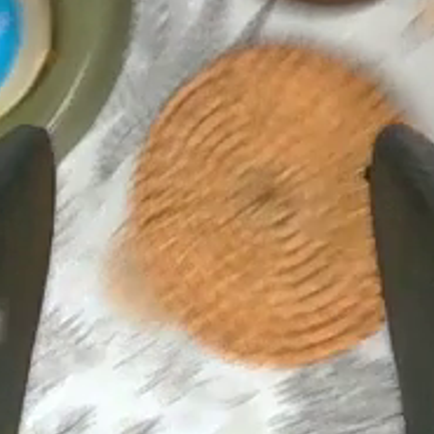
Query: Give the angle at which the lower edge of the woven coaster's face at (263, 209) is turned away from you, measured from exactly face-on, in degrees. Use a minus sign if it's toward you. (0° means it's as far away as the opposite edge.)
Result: -1
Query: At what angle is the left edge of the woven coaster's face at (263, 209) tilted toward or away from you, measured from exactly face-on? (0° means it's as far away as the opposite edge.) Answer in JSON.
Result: {"direction": "away", "degrees": 21}
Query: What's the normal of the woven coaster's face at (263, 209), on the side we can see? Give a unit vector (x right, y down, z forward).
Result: [-0.40, -0.01, -0.92]
